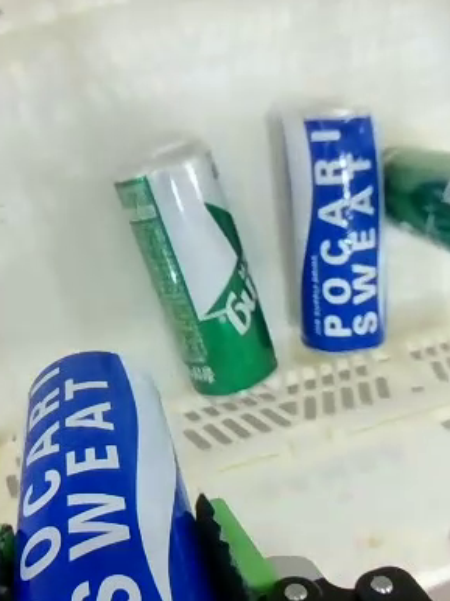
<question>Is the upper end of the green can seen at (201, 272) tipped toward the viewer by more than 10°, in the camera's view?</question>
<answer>Yes</answer>
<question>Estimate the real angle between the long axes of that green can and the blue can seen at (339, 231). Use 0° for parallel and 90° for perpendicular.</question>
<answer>10°</answer>
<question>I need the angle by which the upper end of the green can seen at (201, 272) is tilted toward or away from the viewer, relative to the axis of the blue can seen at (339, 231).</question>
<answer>Toward by 2°</answer>
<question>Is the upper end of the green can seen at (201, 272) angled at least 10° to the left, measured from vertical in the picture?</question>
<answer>Yes</answer>
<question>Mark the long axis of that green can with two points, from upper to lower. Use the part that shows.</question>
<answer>(159, 153) and (240, 392)</answer>
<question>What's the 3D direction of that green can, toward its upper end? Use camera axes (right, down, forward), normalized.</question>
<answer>(-0.28, -0.89, -0.36)</answer>
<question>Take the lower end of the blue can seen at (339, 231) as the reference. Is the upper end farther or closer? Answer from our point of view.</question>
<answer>Closer</answer>
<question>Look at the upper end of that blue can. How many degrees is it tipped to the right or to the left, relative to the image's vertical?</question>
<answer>Left by 4°</answer>
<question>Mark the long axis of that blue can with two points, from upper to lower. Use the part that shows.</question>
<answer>(327, 111) and (344, 352)</answer>
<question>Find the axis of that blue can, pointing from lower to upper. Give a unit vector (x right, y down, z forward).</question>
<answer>(-0.11, -0.94, -0.32)</answer>
